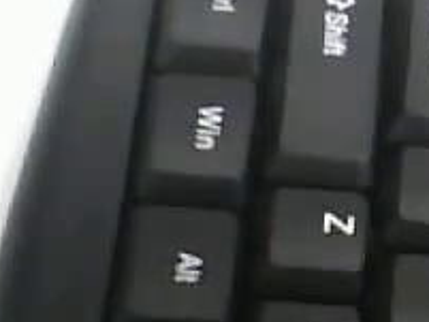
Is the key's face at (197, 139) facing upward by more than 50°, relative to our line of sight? nope
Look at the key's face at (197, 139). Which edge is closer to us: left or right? the right edge
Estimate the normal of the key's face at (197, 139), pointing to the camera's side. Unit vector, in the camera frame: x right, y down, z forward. x=-0.16, y=-0.53, z=-0.83
